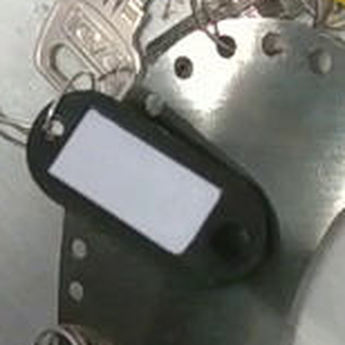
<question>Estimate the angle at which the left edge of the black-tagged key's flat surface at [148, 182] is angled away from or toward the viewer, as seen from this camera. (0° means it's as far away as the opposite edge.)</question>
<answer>9 degrees away.</answer>
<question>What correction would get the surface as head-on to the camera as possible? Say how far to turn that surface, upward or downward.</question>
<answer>Turn it 6 degrees down.</answer>
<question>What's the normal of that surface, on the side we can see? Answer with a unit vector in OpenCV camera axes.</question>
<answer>x=-0.14, y=-0.12, z=-0.98</answer>
